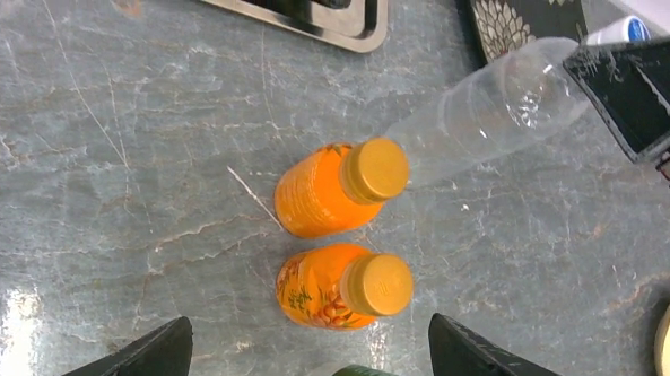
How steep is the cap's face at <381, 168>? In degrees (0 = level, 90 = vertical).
3°.
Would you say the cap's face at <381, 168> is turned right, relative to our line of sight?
Yes.
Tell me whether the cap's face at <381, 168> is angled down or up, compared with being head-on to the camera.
Up.
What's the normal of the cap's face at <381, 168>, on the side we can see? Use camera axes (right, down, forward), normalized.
[0.44, -0.21, -0.87]
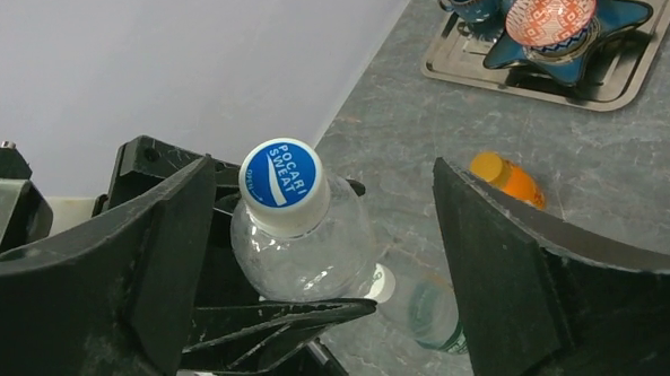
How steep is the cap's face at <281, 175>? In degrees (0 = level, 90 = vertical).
42°.
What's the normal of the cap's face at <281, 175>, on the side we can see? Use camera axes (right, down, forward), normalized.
[0.05, -0.30, -0.95]
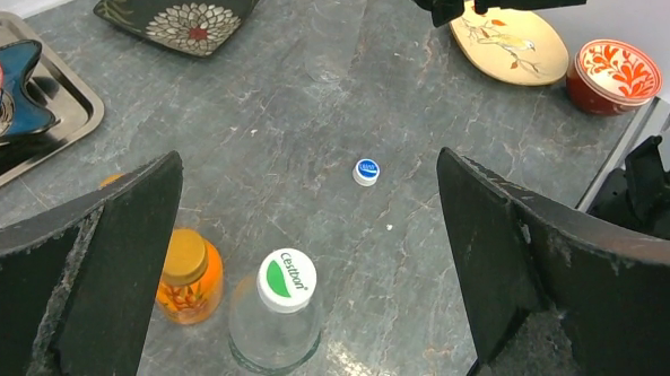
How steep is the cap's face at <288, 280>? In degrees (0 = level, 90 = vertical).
1°.
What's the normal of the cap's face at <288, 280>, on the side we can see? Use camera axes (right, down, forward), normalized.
[0.18, -0.44, -0.88]
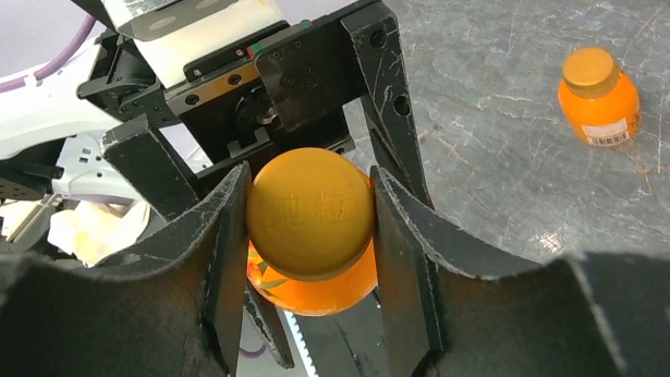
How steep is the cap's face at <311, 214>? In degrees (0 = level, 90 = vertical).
38°.
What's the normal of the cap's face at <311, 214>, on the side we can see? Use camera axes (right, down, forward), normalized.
[0.04, -0.20, -0.98]
